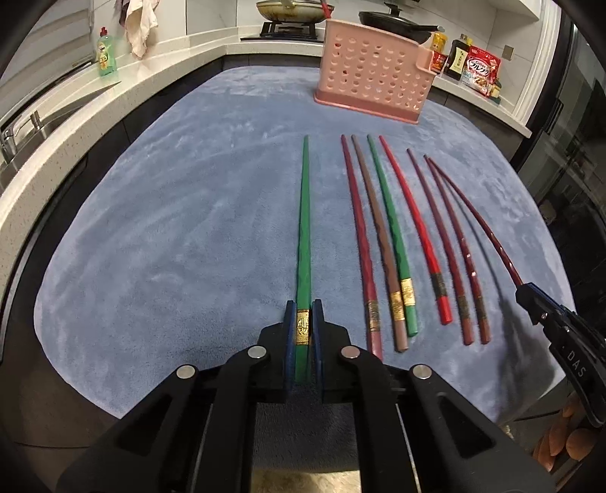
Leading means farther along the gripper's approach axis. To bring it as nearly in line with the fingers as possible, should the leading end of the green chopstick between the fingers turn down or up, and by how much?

turn it 39° down

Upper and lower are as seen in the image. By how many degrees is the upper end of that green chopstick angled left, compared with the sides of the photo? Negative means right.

-1

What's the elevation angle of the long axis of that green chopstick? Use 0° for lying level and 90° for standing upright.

2°

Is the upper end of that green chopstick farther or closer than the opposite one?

farther

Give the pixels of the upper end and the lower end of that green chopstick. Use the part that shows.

(306, 135) and (302, 382)

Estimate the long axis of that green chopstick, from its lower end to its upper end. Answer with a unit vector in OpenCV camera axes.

[0.02, -0.81, 0.58]

